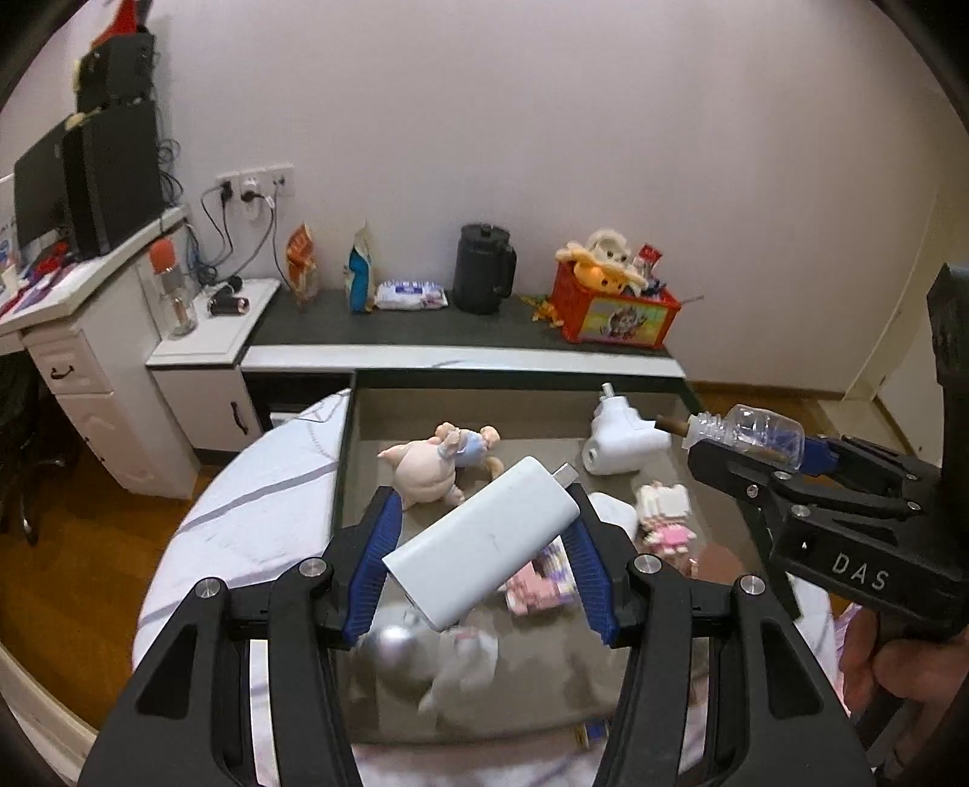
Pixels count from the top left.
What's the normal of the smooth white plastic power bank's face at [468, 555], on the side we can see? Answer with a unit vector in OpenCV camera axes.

x=0.27, y=-0.59, z=-0.77

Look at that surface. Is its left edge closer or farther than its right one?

closer

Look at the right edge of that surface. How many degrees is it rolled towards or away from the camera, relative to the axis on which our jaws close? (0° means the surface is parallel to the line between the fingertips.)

away by 14°

